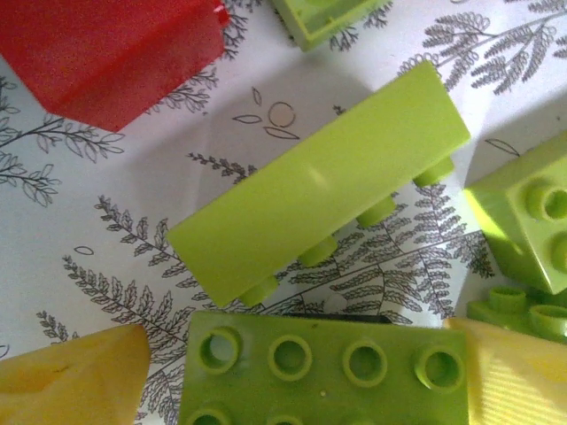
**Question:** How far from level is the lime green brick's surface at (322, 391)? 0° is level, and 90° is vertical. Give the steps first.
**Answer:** Normal (right, down, forward): [-0.02, -0.25, -0.97]
Up: [0.07, 0.10, -0.99]
Result: 21°

